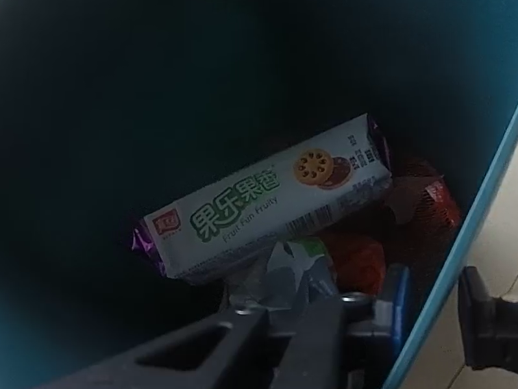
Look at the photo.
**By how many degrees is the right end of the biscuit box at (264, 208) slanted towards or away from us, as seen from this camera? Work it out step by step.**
Ends: right (387, 149); left (144, 268)
Axis, left to right (right, down, forward): (0.90, -0.43, -0.02)
Result: 1° towards

